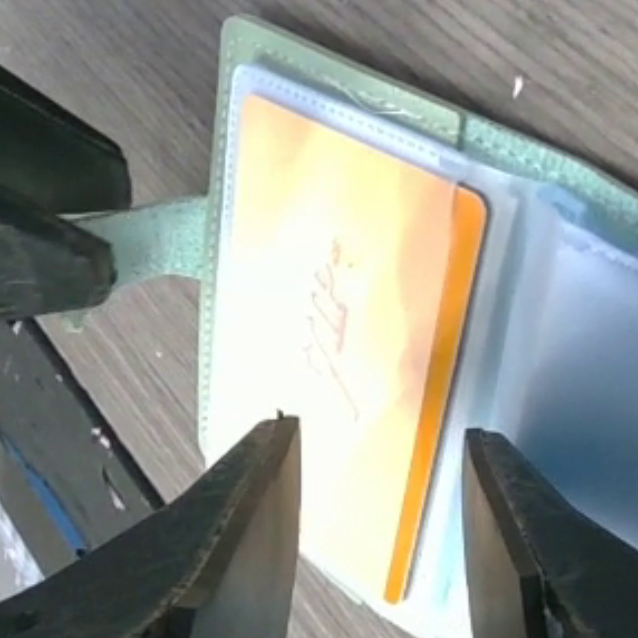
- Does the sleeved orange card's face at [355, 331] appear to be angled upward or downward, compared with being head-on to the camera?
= downward
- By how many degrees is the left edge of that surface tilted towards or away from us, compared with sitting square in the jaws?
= away from us by 41 deg
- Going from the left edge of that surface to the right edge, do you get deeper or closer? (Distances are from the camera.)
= closer
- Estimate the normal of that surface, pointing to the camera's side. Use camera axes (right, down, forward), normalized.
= [-0.71, 0.28, -0.64]
